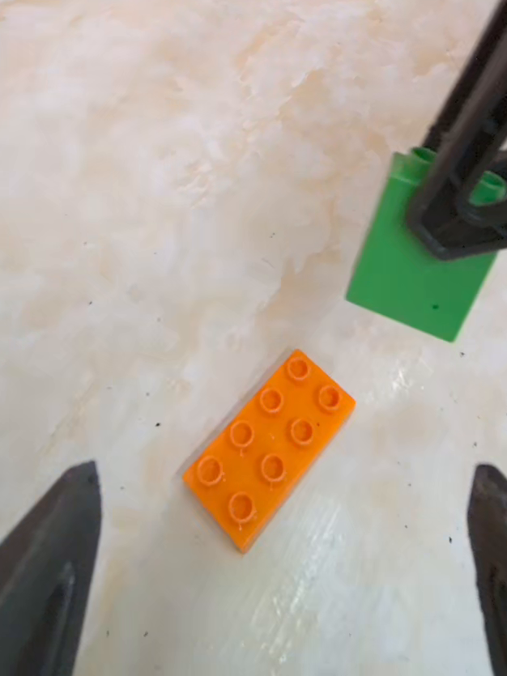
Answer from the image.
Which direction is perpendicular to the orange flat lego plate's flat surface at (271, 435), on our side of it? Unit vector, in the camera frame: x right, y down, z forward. [-0.04, -0.44, -0.90]
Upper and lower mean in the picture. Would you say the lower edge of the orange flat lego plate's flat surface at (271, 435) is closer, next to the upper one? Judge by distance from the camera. Yes
